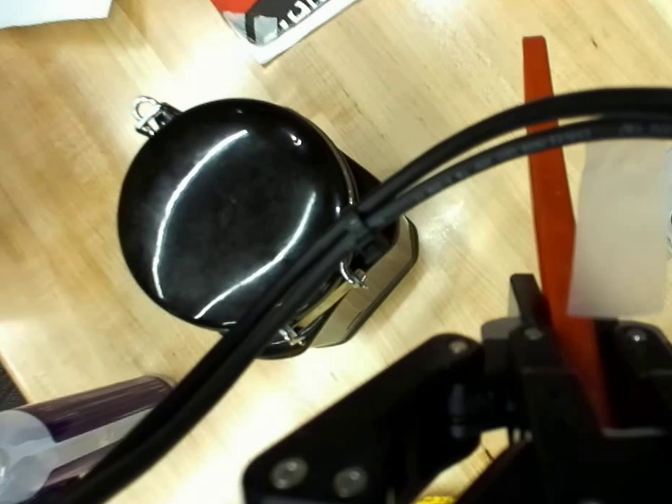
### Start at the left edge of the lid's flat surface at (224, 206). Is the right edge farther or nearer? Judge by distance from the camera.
Nearer.

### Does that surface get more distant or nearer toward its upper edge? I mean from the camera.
More distant.

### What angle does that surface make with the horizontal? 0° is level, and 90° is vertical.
5 degrees.

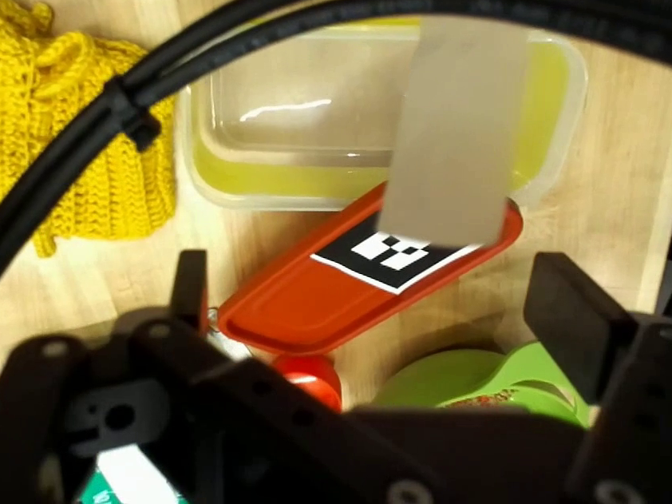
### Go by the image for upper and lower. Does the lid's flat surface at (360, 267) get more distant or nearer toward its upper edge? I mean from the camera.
Nearer.

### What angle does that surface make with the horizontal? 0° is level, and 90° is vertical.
17 degrees.

